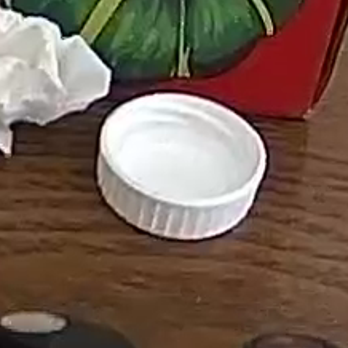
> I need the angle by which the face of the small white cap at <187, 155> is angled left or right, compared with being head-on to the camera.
14 degrees right.
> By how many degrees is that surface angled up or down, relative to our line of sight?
39 degrees up.
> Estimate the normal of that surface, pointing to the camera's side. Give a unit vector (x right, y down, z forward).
(0.18, -0.60, -0.77)
